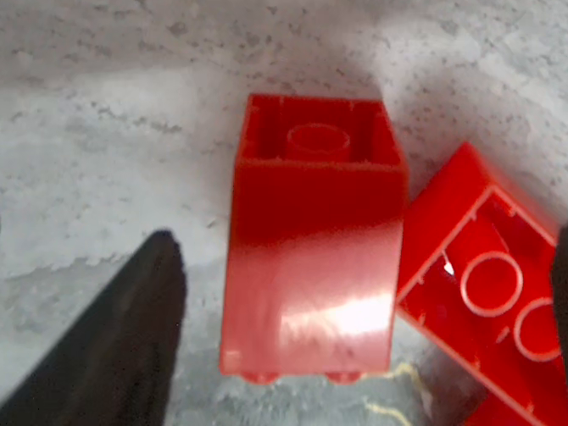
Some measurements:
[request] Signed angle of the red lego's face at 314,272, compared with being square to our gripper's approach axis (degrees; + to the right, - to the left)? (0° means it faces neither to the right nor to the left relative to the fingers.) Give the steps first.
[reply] Normal (right, down, forward): x=0.00, y=0.52, z=-0.86
Fingers: x=0.09, y=-0.78, z=0.62
Result: 6
